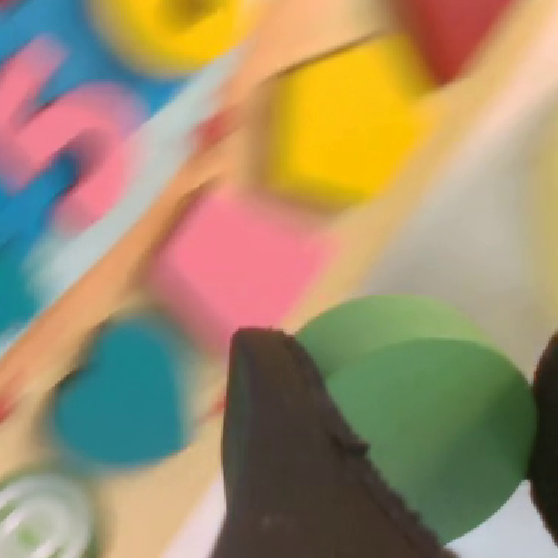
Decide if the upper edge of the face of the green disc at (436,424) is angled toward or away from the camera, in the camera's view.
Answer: Toward
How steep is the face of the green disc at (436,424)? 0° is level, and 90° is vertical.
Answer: 15 degrees
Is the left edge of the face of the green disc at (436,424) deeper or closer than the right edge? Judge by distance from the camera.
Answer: Closer
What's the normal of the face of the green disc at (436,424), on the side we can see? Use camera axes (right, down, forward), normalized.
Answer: x=0.23, y=0.44, z=-0.87
